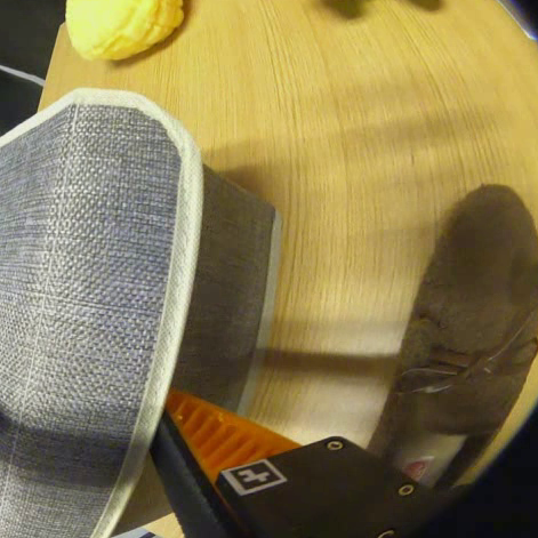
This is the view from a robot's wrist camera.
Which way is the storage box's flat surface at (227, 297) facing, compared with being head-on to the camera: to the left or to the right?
Right.
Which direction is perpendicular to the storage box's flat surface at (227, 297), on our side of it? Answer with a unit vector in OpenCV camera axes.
x=0.94, y=0.04, z=-0.34
